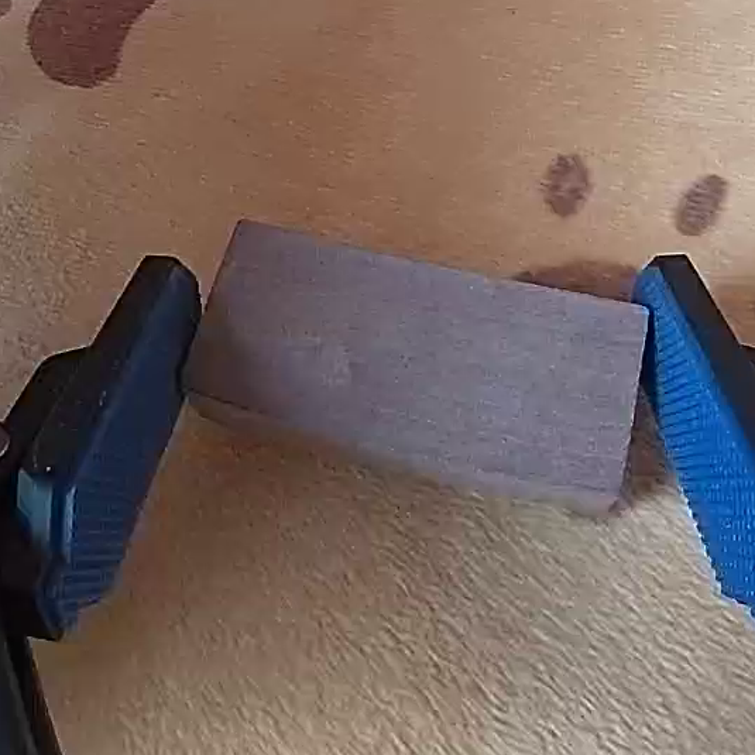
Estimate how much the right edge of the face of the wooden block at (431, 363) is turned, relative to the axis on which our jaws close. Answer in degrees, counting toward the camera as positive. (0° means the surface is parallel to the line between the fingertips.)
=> 5
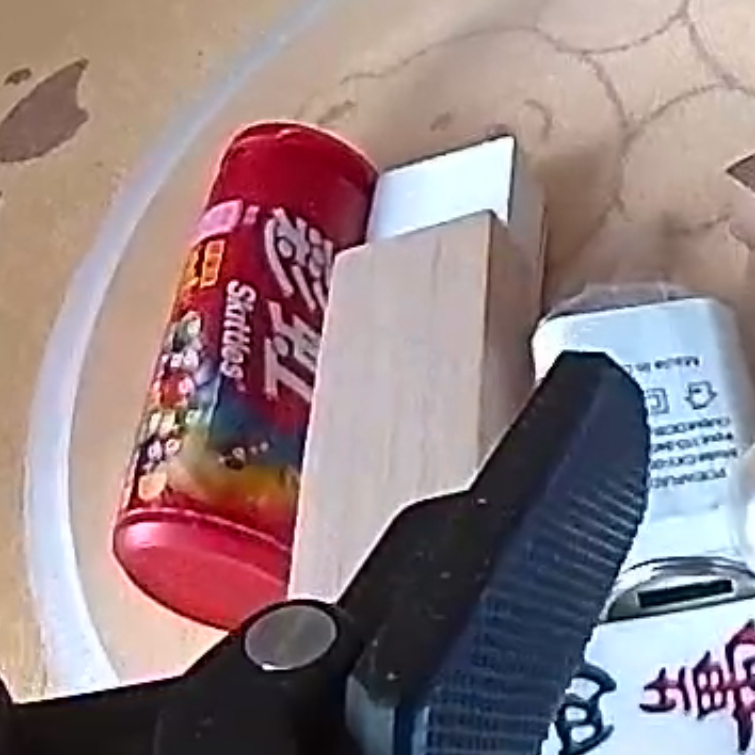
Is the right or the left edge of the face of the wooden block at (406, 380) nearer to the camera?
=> Right.
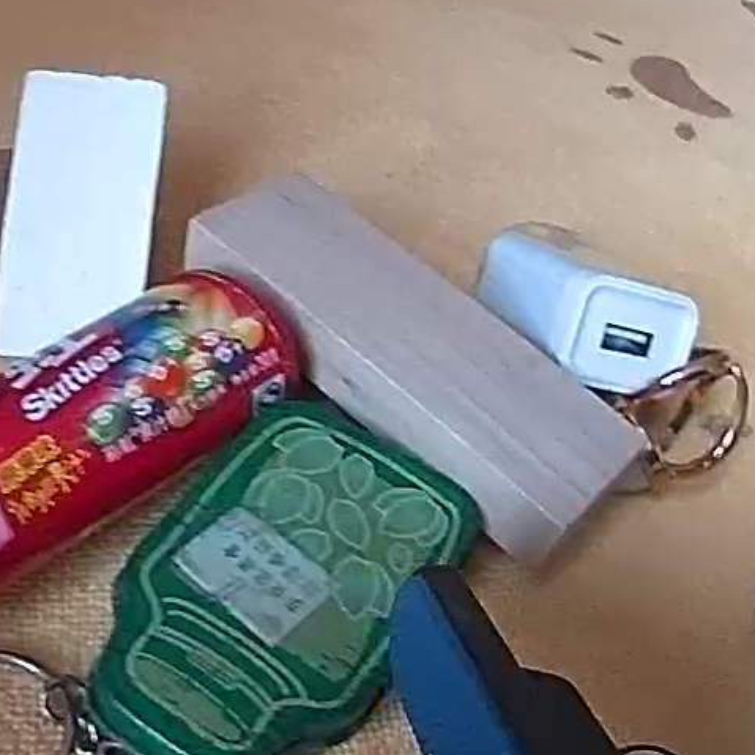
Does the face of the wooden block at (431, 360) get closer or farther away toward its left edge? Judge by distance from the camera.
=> Closer.
